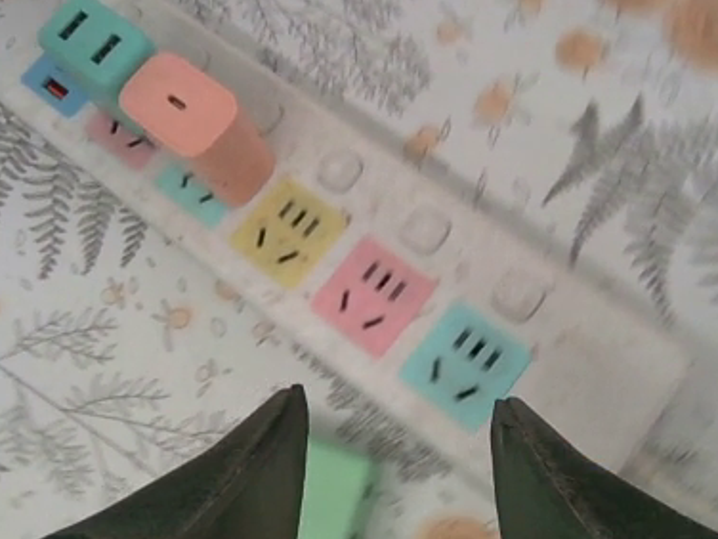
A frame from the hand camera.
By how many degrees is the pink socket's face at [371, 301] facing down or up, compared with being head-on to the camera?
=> 17 deg up
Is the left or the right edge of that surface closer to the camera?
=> right
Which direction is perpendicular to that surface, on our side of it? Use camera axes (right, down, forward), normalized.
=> x=-0.20, y=-0.33, z=-0.92
